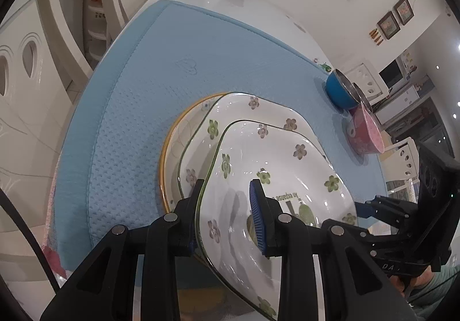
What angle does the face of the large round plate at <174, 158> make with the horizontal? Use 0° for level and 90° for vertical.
13 degrees
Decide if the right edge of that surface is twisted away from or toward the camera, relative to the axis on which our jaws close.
away
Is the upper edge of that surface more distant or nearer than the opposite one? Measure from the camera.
more distant
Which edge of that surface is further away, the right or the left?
right
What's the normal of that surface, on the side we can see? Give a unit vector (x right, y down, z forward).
[0.64, -0.31, -0.70]
